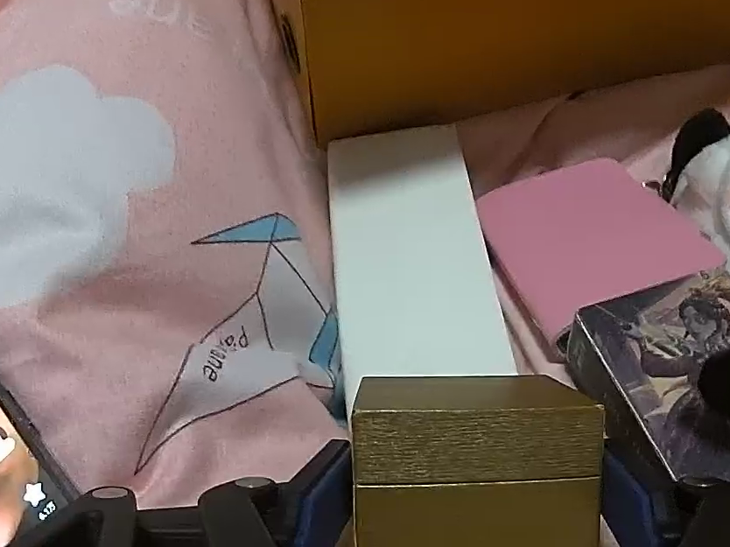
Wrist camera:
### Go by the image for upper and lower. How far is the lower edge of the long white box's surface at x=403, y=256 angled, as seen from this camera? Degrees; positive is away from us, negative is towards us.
-31

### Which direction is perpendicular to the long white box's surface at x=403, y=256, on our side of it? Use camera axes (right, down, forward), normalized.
(-0.08, -0.50, -0.86)

